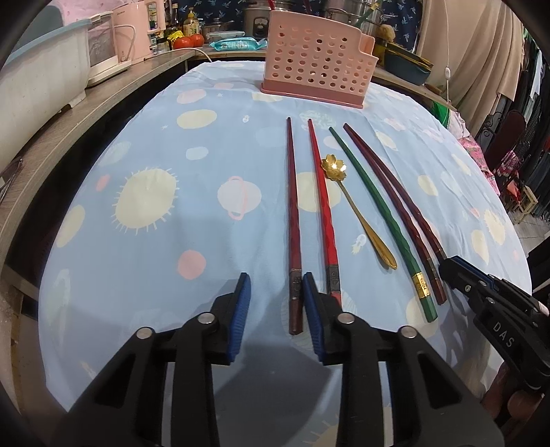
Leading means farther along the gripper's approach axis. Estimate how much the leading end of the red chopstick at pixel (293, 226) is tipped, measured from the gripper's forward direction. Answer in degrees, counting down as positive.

-39

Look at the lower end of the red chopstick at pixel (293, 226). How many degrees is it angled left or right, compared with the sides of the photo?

Right by 2°.

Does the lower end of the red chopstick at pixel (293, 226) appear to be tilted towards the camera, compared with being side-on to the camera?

Yes.

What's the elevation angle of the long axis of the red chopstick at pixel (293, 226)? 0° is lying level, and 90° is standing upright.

1°.

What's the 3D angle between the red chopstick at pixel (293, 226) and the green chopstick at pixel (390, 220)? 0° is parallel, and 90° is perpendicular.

12°.

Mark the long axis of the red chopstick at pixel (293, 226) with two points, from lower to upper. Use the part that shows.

(295, 334) and (288, 117)

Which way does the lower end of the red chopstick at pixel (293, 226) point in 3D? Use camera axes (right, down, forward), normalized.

[-0.03, 0.81, -0.58]

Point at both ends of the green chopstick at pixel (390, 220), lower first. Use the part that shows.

(433, 320) and (329, 127)

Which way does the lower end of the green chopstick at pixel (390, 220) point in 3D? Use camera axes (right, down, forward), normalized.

[0.19, 0.80, -0.56]

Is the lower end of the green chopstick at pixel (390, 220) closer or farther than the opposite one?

Closer.

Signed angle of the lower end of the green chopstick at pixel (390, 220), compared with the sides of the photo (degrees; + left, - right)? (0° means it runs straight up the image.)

-28

